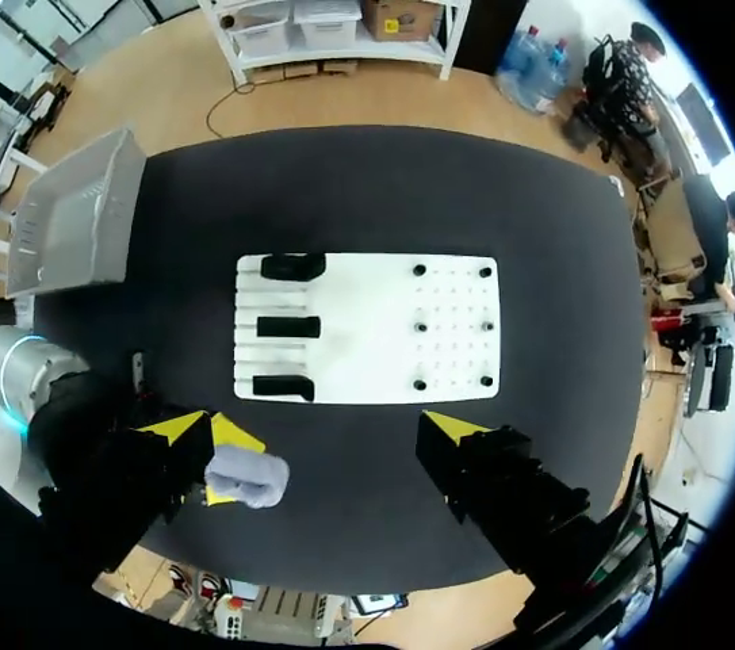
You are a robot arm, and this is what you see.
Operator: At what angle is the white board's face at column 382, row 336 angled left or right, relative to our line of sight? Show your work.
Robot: Normal (right, down, forward): x=0.06, y=-0.03, z=-1.00
Result: right by 7°
